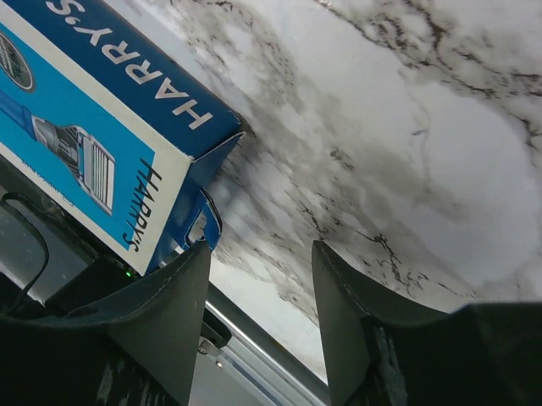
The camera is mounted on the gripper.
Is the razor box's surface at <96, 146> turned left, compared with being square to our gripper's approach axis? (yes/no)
Yes
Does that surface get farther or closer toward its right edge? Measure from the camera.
Closer
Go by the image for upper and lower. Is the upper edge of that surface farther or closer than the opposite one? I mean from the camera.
Closer
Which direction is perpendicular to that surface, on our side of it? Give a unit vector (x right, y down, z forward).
x=-0.48, y=0.54, z=-0.69
